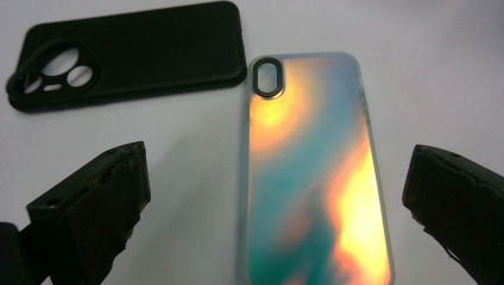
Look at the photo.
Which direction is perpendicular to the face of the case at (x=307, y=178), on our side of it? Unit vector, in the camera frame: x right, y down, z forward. x=-0.05, y=-0.34, z=-0.94
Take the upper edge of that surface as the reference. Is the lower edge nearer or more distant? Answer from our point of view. nearer
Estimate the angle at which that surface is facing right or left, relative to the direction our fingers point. left by 4°
